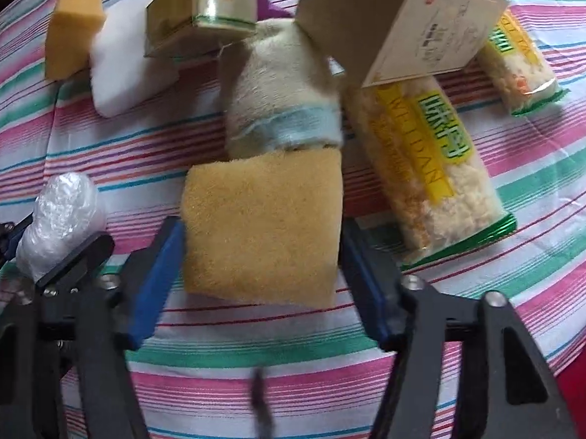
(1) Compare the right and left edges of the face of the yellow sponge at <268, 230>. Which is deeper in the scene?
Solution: the left edge
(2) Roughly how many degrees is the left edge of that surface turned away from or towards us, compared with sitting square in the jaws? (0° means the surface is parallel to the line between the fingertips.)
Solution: 17 degrees away from us
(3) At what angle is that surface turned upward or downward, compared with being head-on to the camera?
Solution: 2 degrees upward
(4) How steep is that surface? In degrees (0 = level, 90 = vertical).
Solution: 5 degrees
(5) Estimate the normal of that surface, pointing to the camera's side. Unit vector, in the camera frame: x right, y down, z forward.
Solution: [-0.18, -0.06, -0.98]
